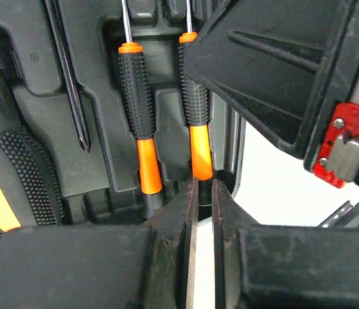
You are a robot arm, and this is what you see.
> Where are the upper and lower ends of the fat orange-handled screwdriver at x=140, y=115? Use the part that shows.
x=122, y=0 and x=156, y=215
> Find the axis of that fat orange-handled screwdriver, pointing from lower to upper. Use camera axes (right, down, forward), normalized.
(-0.09, -0.91, -0.40)
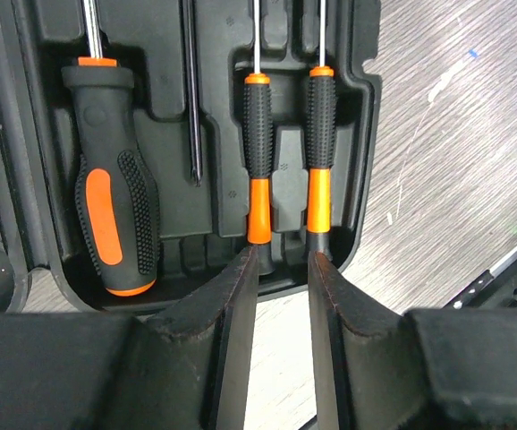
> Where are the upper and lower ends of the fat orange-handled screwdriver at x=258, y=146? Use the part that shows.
x=255, y=0 and x=261, y=273
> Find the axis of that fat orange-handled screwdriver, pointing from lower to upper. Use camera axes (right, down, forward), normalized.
(-0.02, -0.96, -0.27)
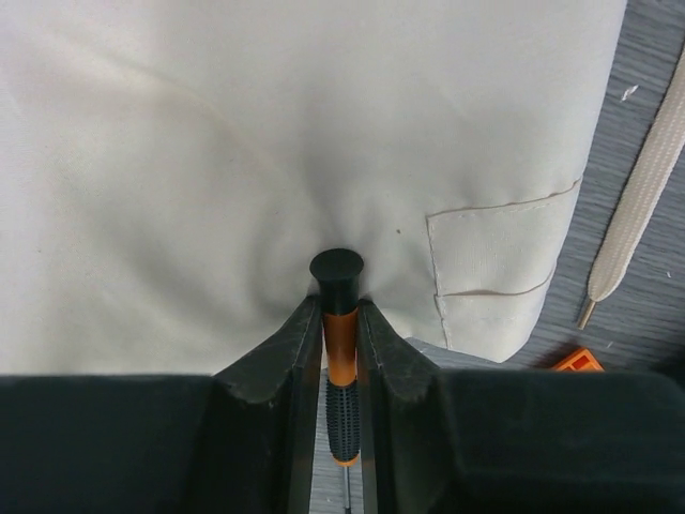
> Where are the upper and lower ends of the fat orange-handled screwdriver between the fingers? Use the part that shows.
x=334, y=249 and x=348, y=513
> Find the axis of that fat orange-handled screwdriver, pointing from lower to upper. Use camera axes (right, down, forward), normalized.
(-0.03, -0.86, -0.51)
